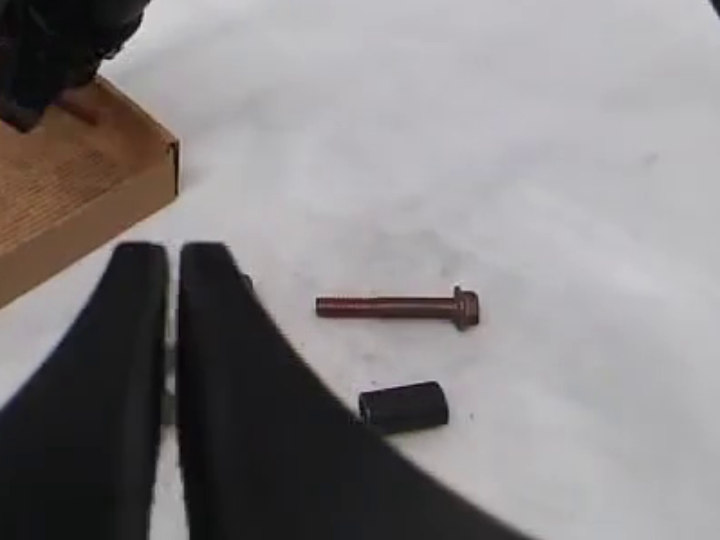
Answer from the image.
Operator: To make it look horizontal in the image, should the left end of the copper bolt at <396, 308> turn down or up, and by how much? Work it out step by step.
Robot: Ends: left <316, 307>; right <479, 309>
Result: turn it 1 degree down
